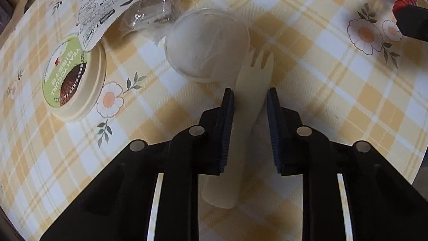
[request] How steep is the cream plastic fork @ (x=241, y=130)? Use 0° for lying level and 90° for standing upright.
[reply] 1°
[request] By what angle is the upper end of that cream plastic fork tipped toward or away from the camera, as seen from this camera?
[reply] away from the camera by 7°
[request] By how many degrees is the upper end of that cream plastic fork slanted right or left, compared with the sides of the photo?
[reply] right by 14°
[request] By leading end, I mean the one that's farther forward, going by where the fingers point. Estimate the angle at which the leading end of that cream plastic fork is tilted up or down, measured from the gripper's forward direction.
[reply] up by 43°
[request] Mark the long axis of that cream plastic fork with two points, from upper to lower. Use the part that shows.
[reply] (x=260, y=50) and (x=220, y=207)
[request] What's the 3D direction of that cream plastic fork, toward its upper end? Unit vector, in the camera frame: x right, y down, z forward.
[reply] x=0.28, y=-0.95, z=0.11
